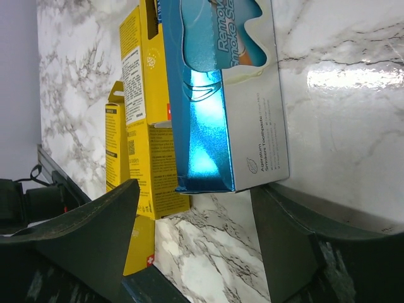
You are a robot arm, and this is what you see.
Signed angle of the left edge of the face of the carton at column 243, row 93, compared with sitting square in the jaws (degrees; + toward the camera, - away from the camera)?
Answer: 33
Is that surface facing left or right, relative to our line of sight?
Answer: right
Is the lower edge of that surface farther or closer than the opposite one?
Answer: closer
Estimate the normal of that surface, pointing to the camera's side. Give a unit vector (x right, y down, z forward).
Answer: (0.53, -0.10, -0.84)
